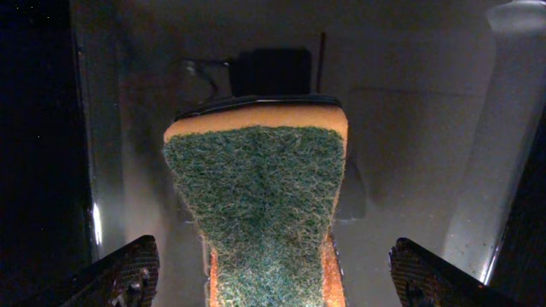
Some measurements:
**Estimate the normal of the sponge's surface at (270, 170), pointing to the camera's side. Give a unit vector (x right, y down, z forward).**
x=-0.06, y=0.35, z=-0.93

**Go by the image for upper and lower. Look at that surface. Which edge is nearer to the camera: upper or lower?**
upper

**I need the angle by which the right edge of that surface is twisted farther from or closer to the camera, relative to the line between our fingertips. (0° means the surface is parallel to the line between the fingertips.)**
3 deg closer

